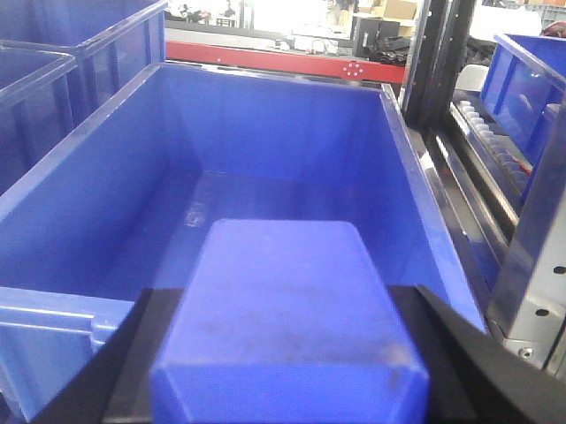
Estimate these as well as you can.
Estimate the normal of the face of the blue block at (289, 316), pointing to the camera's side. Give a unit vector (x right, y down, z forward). (0.03, -0.92, -0.40)
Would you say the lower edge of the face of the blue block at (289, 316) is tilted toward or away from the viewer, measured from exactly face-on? Toward.
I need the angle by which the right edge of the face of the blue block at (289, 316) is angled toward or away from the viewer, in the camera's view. Away by 3°.
